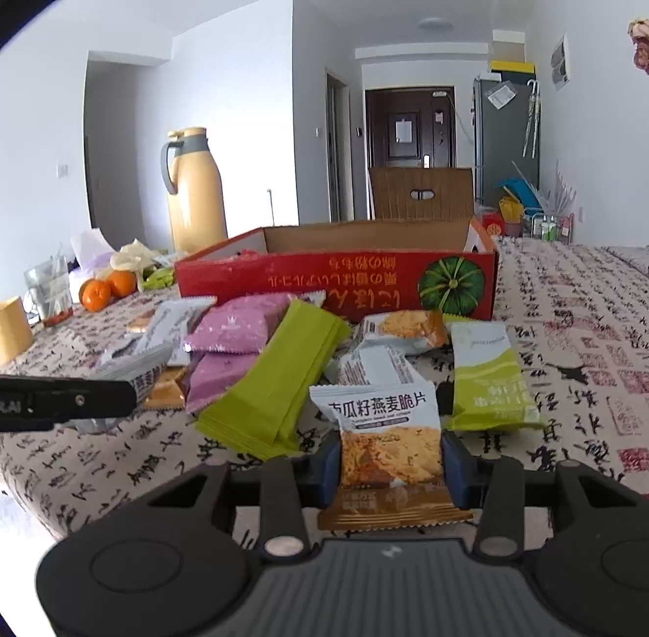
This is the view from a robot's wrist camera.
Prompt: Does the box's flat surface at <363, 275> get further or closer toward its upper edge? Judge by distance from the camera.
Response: Closer.

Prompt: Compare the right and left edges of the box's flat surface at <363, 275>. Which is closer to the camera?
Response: The right edge.

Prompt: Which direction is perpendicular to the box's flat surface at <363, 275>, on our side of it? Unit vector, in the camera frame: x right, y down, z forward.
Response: [-0.27, 0.42, -0.87]

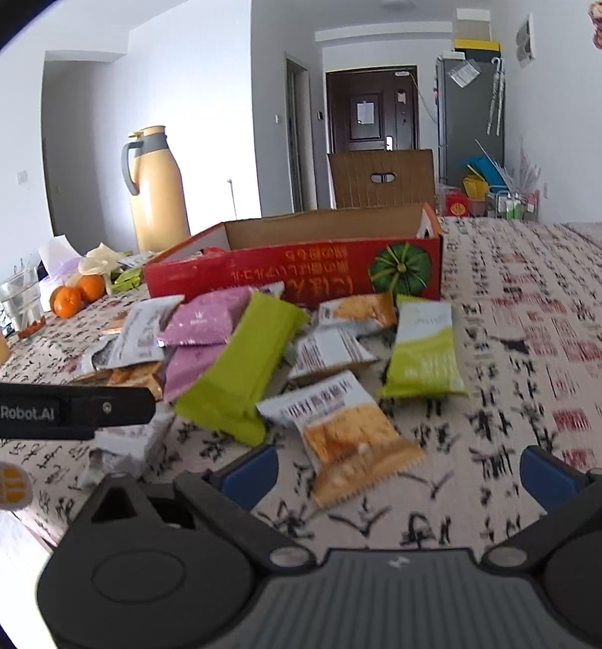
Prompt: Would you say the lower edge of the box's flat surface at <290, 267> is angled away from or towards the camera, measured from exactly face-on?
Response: Away from the camera.

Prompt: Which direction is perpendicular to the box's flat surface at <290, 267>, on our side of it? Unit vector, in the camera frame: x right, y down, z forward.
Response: [-0.22, 0.48, -0.85]

